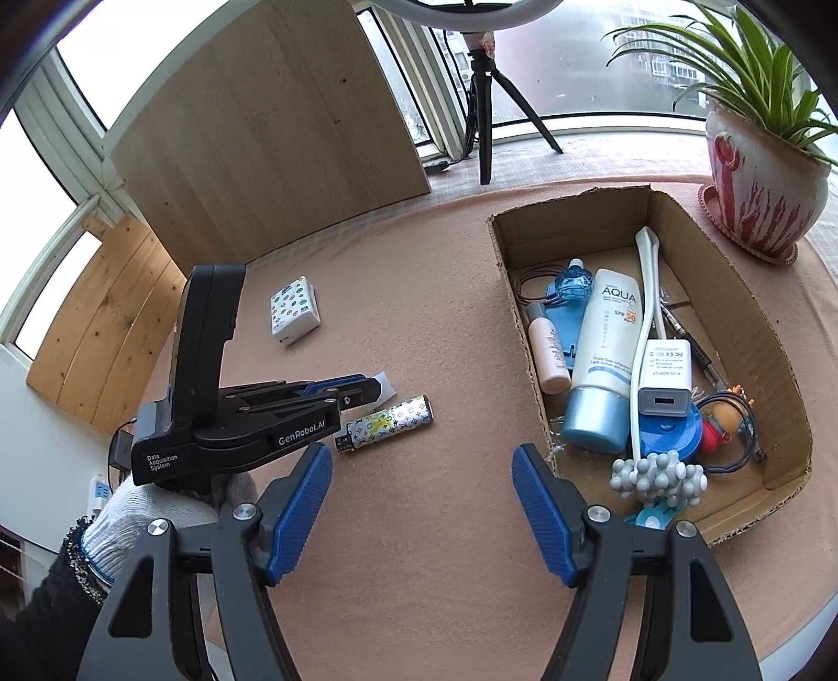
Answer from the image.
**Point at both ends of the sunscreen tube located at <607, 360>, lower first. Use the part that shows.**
<588, 450> and <616, 270>

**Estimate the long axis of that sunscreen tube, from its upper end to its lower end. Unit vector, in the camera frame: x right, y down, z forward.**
[-0.42, 0.79, -0.45]

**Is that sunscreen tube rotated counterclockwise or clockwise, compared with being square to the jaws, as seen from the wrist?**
clockwise

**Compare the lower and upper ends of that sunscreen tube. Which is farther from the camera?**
upper

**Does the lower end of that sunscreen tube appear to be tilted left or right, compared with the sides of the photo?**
left

